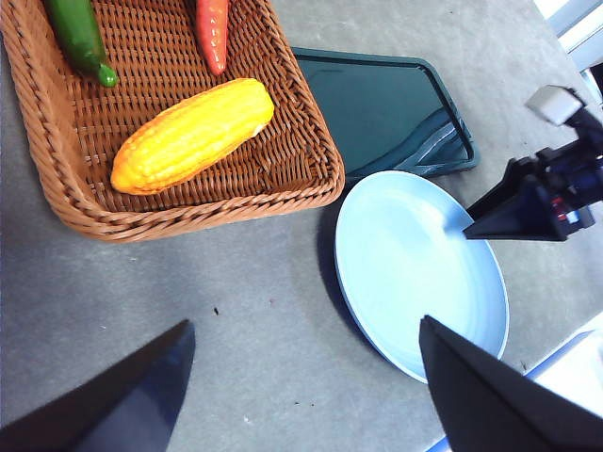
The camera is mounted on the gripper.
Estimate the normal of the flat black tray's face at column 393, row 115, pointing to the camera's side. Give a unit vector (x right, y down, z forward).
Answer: x=0.48, y=-0.41, z=-0.78
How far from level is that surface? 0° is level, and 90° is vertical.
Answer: 1 degree
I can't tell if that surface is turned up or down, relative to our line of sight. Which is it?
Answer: Up
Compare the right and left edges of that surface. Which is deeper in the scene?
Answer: Right
